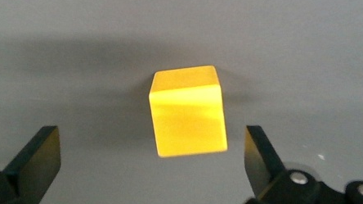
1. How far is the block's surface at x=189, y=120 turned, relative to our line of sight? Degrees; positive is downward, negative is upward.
25
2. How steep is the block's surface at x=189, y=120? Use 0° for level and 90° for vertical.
1 deg.
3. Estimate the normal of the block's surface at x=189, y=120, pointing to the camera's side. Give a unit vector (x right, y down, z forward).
x=0.00, y=0.37, z=-0.93
